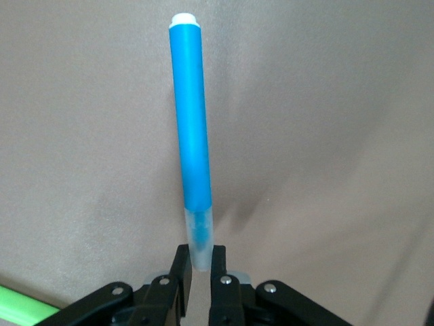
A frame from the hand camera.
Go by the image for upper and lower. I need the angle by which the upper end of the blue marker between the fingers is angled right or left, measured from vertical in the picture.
Left by 4°
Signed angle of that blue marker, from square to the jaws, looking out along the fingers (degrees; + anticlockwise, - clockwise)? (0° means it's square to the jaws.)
2
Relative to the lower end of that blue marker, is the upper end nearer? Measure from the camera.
Yes
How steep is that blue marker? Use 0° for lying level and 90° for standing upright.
8°
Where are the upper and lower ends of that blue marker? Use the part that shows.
(x=183, y=13) and (x=203, y=270)
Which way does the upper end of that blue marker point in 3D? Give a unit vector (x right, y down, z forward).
[-0.05, -0.97, -0.26]
